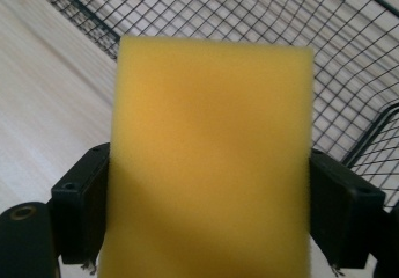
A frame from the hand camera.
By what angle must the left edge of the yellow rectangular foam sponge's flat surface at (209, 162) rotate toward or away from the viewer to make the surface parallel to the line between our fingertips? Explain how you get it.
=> Normal (right, down, forward): (0.09, -0.06, -0.99)
Line between the fingertips: (1.00, 0.01, 0.09)
Result: 0 deg
